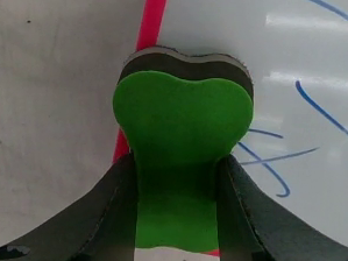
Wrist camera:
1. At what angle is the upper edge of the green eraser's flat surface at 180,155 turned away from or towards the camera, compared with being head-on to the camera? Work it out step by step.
Normal (right, down, forward): x=0.03, y=0.51, z=-0.86
Result: 34 deg towards.
